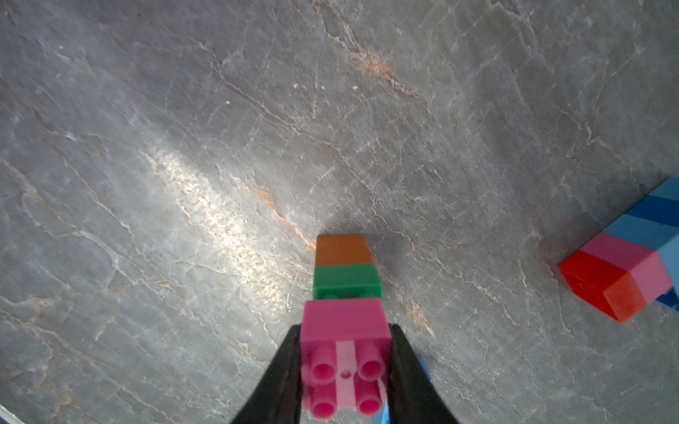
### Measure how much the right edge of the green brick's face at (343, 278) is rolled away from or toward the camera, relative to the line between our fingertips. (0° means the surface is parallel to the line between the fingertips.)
1° toward

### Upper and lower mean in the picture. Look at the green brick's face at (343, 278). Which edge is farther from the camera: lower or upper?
Upper

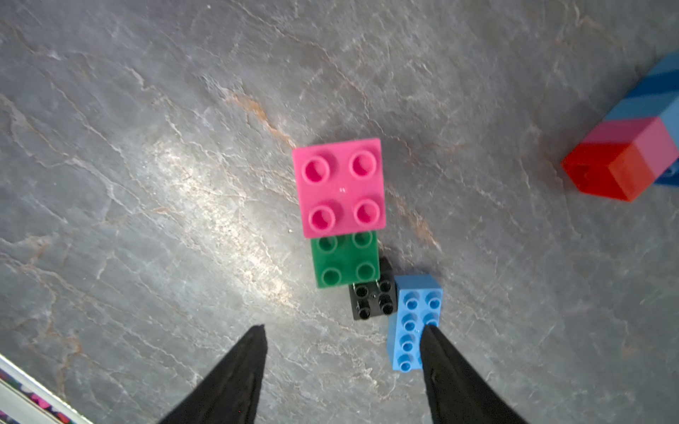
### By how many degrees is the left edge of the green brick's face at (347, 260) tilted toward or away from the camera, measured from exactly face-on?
7° toward

